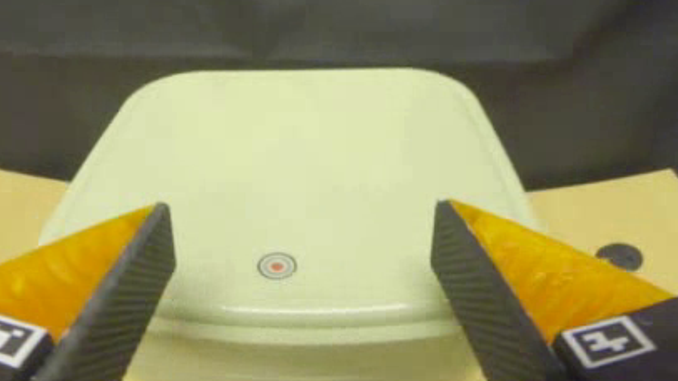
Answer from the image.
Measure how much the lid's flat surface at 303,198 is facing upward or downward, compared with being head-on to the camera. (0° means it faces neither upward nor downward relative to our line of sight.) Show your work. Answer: Normal (right, down, forward): (-0.01, -0.71, -0.70)
Result: 44 deg up
